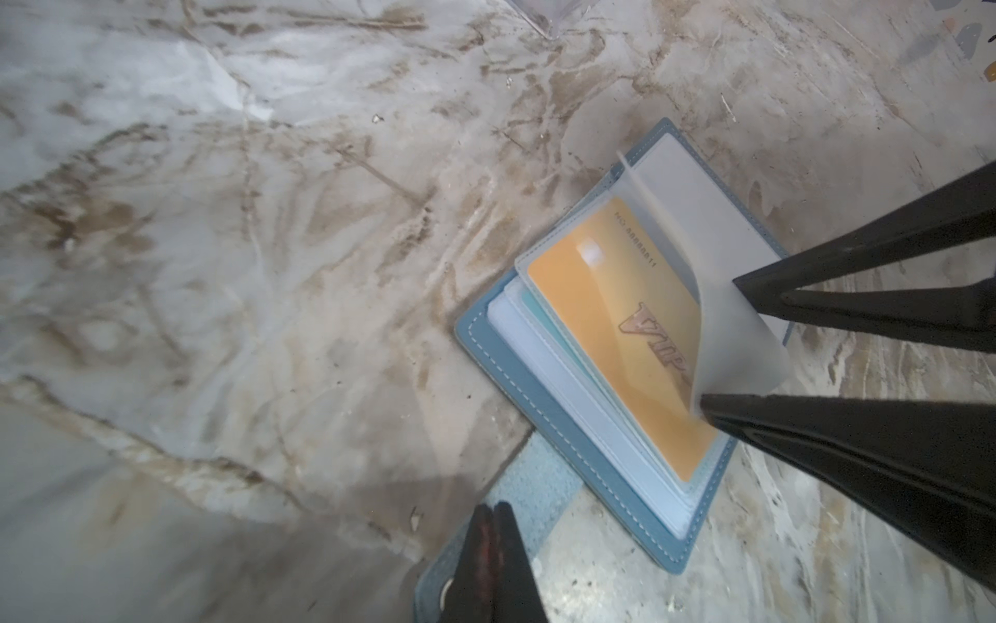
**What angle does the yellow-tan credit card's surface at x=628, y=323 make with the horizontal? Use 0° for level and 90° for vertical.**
2°.

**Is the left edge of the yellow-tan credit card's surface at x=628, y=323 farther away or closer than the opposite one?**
Closer.

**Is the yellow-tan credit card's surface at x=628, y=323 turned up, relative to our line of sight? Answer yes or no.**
Yes.

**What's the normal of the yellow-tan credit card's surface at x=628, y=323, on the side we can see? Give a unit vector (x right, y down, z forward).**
[0.31, -0.31, -0.90]

